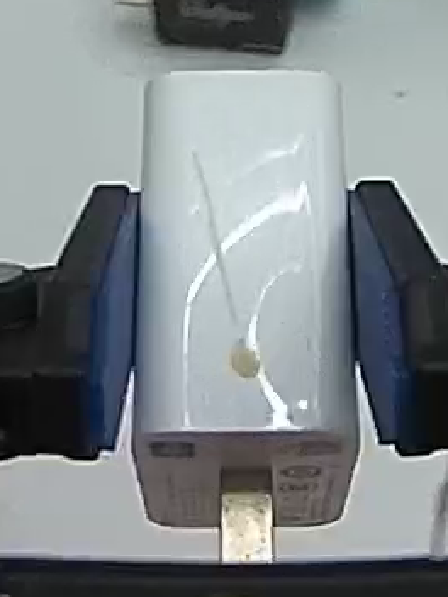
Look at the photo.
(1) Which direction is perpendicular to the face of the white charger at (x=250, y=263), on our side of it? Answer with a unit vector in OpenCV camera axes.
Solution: (0.02, -0.55, -0.83)
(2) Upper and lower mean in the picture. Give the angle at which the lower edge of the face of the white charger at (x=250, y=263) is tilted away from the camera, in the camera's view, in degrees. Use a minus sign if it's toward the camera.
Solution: -35
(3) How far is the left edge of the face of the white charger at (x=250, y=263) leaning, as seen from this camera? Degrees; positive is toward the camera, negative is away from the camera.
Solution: 2
